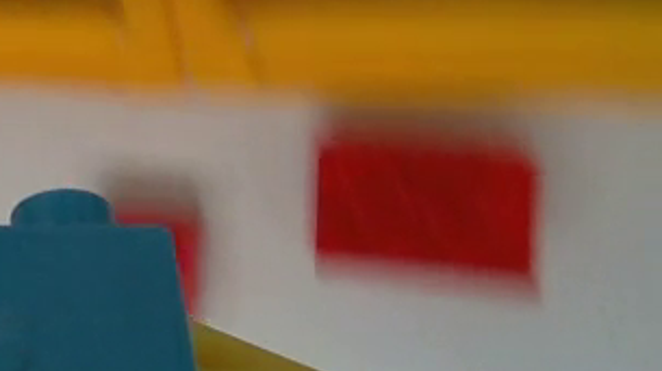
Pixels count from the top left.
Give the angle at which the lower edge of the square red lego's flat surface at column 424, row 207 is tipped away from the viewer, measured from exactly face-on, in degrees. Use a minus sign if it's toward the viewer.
12
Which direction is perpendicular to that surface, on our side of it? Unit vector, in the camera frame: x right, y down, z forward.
[-0.05, 0.19, -0.98]
